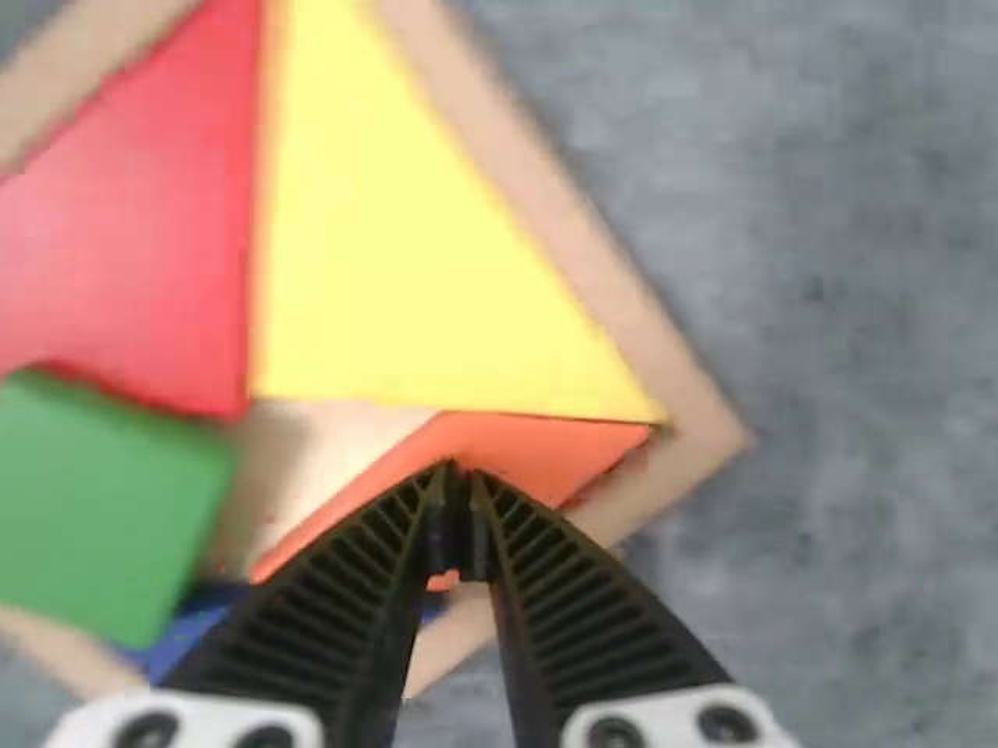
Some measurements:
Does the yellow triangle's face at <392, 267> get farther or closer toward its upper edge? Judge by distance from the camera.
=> closer
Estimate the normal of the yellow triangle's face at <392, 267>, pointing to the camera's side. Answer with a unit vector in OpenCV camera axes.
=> x=0.07, y=0.30, z=-0.95
